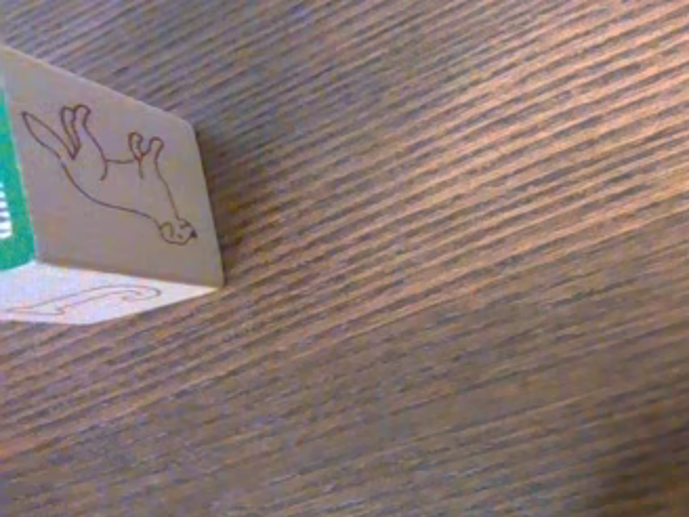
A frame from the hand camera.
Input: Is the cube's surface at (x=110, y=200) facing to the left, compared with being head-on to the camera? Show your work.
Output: Normal (right, down, forward): x=0.81, y=-0.24, z=-0.53
Result: No
